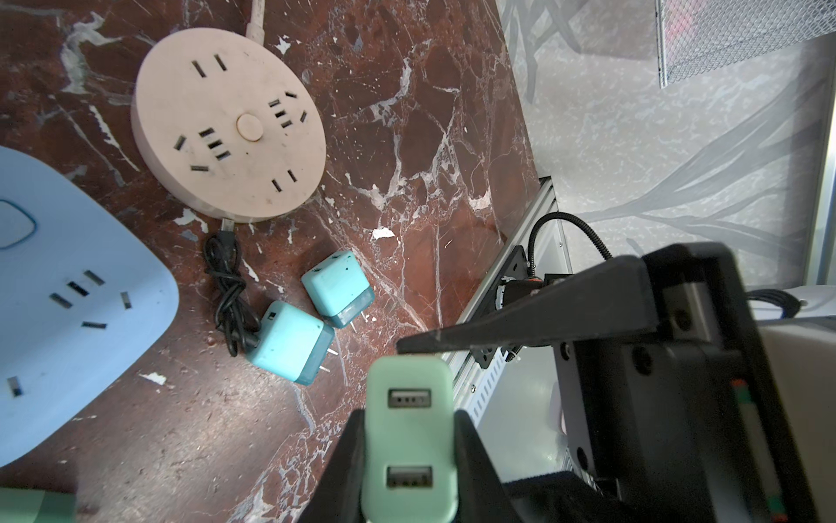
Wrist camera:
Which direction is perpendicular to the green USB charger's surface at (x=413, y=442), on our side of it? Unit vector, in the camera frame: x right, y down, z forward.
[-0.03, -0.37, -0.93]
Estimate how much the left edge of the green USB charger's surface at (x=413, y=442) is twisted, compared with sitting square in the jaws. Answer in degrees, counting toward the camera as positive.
-3
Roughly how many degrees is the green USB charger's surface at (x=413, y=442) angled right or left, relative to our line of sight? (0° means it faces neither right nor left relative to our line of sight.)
left by 3 degrees
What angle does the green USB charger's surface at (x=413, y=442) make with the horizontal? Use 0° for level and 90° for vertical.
52 degrees
